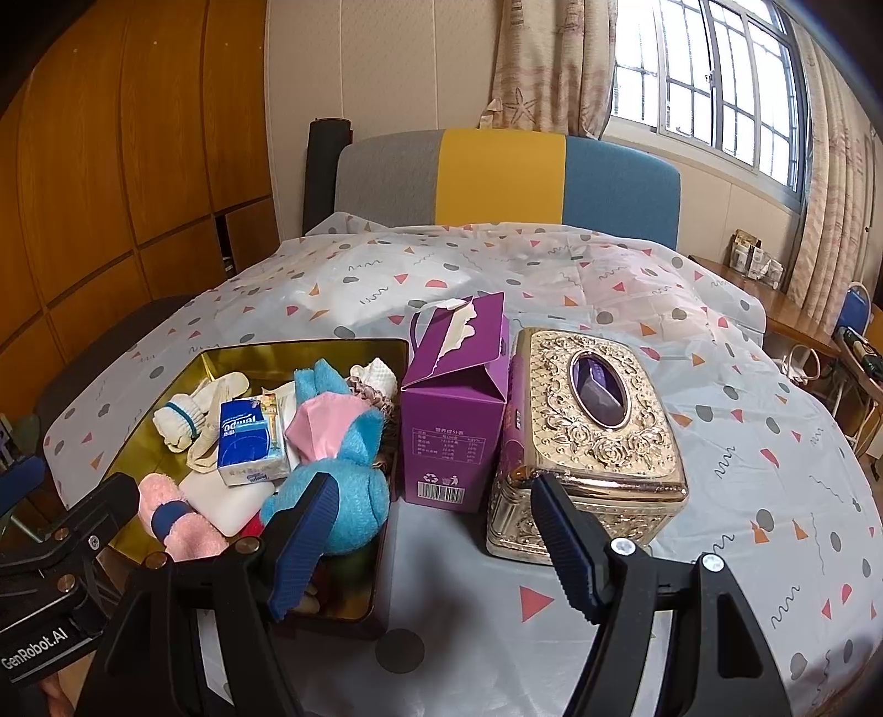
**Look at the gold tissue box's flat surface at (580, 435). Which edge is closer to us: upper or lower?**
Lower.

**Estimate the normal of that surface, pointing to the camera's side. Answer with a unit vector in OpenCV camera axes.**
[0.02, -0.82, -0.57]

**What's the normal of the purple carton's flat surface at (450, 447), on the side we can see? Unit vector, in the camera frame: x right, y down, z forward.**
[-0.13, 0.54, -0.83]

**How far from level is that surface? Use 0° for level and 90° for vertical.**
89°.

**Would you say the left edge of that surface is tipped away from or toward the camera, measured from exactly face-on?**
Away.

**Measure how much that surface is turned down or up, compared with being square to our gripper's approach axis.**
23° down.

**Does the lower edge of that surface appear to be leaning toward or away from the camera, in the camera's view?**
Away.

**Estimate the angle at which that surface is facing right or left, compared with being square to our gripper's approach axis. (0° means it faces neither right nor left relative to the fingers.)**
9° left.

